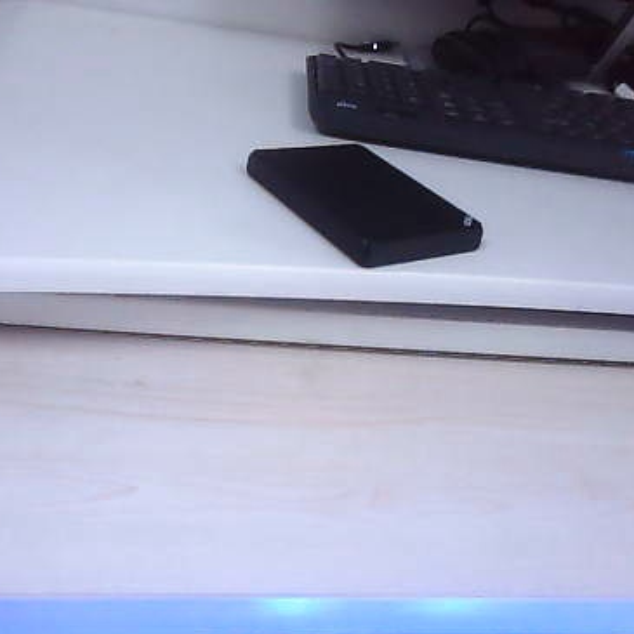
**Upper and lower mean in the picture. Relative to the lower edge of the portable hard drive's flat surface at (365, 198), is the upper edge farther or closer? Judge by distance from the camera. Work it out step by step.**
Normal (right, down, forward): [0.16, -0.85, -0.51]
Result: farther

